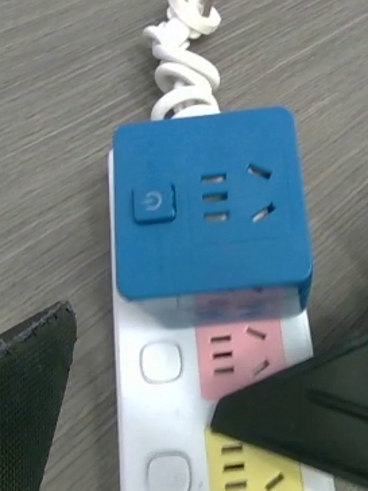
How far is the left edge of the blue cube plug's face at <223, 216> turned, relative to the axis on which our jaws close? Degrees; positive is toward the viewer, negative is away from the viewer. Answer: 1
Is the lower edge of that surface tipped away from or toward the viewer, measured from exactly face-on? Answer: Toward.
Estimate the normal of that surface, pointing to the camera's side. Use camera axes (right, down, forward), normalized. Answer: [-0.09, -0.34, -0.94]
